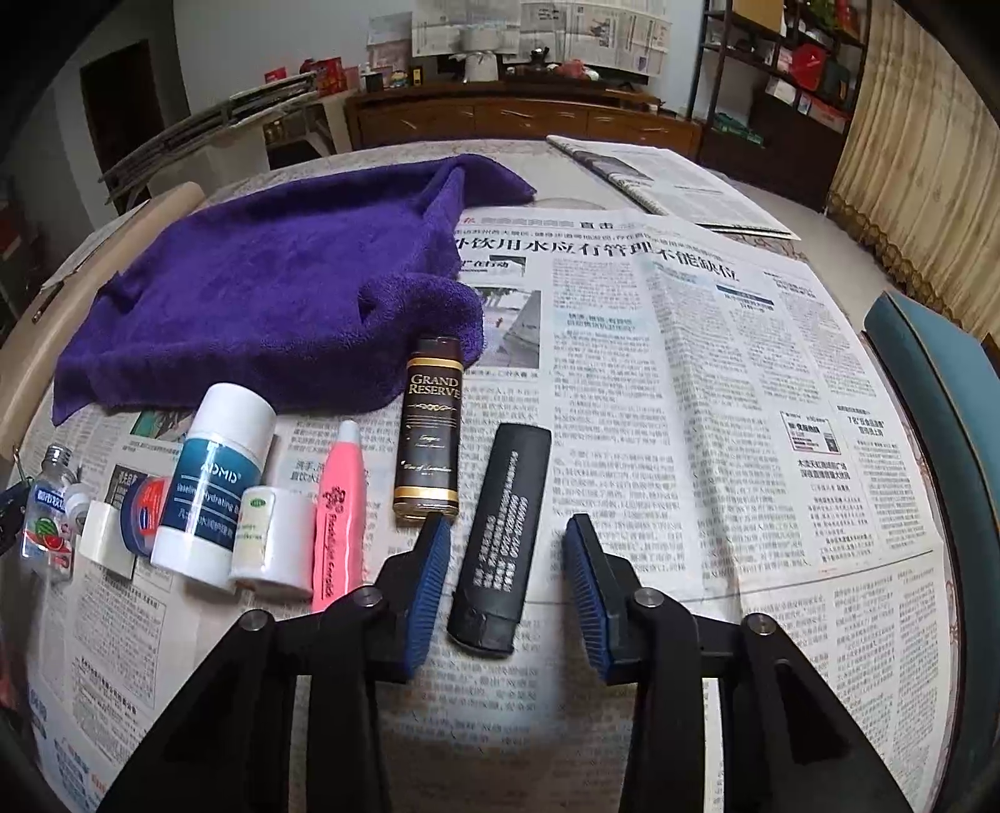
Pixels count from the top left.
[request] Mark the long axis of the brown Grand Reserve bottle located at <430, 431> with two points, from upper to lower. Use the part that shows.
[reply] <438, 336> and <426, 527>
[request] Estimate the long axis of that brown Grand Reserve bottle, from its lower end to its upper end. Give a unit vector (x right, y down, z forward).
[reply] x=-0.02, y=-0.86, z=0.50
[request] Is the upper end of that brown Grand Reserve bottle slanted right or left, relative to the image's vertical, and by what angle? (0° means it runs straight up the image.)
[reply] 4° right
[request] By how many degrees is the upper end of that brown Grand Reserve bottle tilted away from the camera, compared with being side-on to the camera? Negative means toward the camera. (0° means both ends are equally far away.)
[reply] 28
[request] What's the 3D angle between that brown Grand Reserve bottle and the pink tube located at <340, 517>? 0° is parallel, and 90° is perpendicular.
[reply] 9°
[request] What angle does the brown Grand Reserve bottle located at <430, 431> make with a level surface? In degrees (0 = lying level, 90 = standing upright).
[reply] 6°
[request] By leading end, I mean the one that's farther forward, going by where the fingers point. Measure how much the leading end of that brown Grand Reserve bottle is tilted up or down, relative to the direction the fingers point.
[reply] 48° up
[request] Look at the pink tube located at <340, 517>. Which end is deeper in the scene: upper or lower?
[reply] Upper
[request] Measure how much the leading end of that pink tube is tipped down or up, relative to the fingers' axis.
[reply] 41° up
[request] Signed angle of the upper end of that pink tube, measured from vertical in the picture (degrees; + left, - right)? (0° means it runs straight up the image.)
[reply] -4
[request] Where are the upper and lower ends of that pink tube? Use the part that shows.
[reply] <349, 419> and <337, 614>
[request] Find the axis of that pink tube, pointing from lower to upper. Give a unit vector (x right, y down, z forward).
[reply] x=-0.11, y=-0.79, z=0.60
